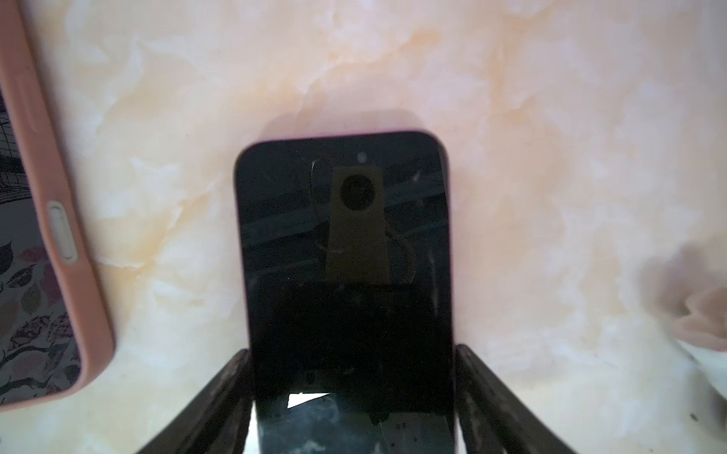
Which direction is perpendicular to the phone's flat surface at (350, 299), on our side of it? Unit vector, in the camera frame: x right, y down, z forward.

[0.03, 0.09, -1.00]

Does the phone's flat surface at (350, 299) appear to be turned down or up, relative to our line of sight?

down

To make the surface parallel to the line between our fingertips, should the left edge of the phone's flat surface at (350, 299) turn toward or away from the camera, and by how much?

turn it toward the camera by 1 degree

